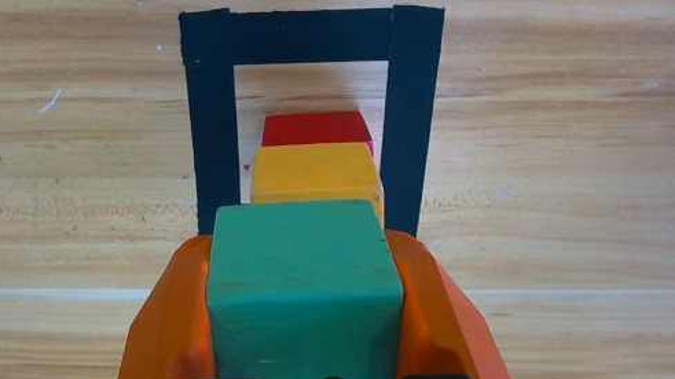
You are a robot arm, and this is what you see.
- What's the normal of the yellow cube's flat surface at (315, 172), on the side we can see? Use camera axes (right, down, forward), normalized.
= x=0.05, y=-0.87, z=-0.49
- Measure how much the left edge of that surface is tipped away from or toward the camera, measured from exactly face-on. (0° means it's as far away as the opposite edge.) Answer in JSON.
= {"direction": "toward", "degrees": 3}
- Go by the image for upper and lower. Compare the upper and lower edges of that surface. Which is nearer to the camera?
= Lower
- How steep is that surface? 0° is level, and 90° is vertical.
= 84°
